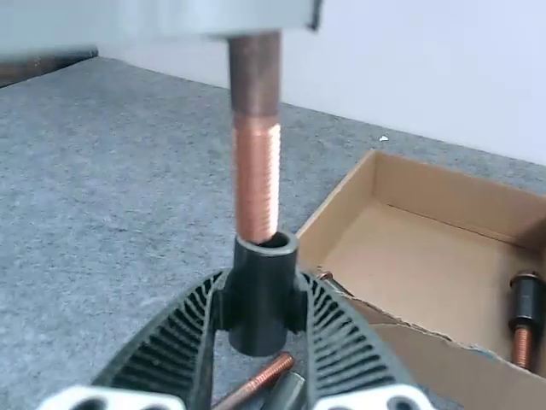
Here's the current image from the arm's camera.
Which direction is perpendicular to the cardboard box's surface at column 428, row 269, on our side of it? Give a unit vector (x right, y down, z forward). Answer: x=-0.01, y=-0.79, z=-0.61
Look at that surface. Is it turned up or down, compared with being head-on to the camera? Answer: Up.
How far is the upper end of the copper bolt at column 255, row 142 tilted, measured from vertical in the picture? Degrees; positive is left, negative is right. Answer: 1
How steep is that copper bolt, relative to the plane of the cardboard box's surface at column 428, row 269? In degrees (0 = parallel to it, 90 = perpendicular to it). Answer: 87°.
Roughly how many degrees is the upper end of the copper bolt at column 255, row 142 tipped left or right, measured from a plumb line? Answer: Right by 2°.
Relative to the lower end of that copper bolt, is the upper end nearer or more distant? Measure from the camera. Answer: Nearer.
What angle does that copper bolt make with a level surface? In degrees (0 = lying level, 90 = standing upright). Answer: 87°.
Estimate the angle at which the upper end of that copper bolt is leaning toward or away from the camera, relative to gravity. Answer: Away from the camera by 1°.
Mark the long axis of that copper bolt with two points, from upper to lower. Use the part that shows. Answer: column 253, row 31 and column 257, row 243
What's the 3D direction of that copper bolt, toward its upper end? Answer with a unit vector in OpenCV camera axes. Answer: x=0.01, y=-0.82, z=-0.57
